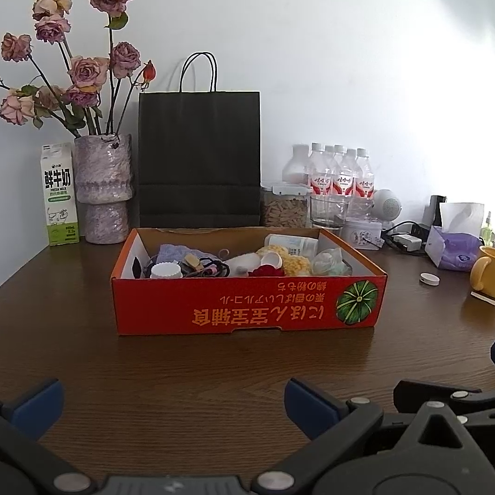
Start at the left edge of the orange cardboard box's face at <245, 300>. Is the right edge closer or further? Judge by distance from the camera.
Further
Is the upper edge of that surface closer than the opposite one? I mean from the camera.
Yes
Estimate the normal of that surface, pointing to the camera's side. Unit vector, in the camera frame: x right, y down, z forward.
x=0.19, y=0.34, z=-0.92
